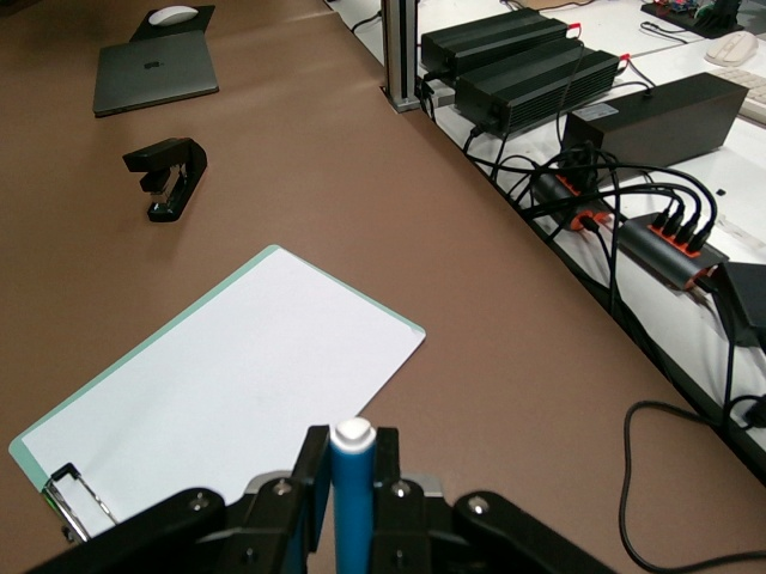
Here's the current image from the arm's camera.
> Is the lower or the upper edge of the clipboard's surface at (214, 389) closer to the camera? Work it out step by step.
Normal (right, down, forward): (-0.05, -0.68, -0.74)
Result: lower
